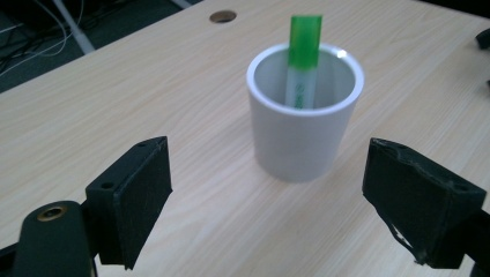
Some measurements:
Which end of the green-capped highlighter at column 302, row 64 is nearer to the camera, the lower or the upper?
upper
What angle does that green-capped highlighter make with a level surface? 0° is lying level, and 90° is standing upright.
85 degrees
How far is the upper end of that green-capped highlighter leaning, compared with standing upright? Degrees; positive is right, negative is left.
-1
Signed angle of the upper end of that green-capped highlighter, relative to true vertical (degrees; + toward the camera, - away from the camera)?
-5
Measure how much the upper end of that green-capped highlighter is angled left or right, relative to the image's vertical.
5 degrees right
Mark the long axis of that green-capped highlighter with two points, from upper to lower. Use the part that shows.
column 307, row 15 and column 298, row 109
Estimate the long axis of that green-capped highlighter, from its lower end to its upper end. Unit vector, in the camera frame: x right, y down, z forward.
(-0.08, -0.69, -0.72)
